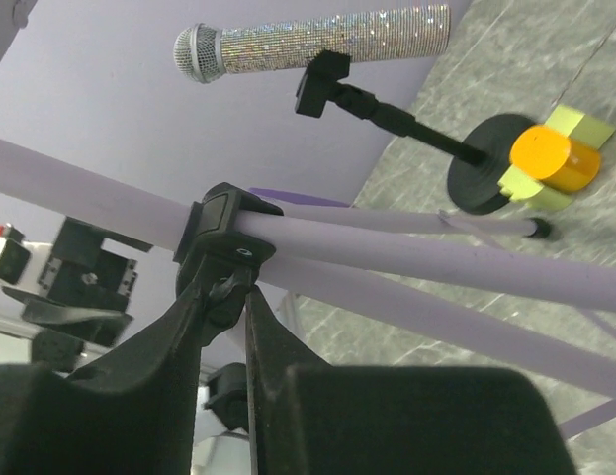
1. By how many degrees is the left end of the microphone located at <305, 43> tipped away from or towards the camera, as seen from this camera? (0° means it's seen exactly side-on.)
6 degrees away.
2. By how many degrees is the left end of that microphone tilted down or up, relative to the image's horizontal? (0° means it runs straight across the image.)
6 degrees down.
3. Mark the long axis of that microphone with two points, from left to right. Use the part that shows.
<173, 56> and <449, 29>
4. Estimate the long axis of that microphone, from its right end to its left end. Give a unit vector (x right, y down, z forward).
(-1.00, -0.01, 0.09)
